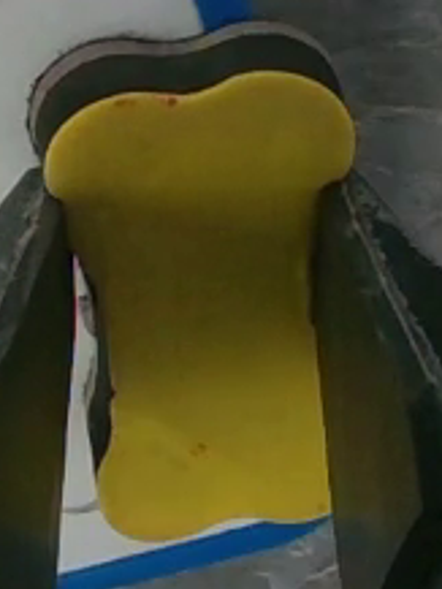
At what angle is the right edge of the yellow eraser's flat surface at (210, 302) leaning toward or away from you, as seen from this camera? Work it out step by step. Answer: Normal (right, down, forward): [0.12, 0.56, -0.82]
Result: Away from me by 8 degrees
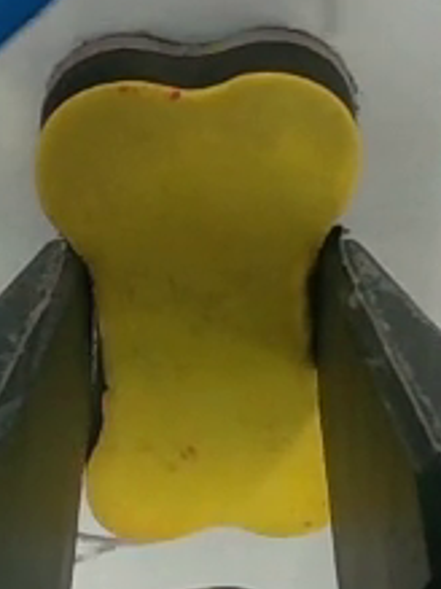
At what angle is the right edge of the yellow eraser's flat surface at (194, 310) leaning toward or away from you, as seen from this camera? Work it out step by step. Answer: Normal (right, down, forward): [-0.03, 0.47, -0.88]
Result: Toward me by 3 degrees
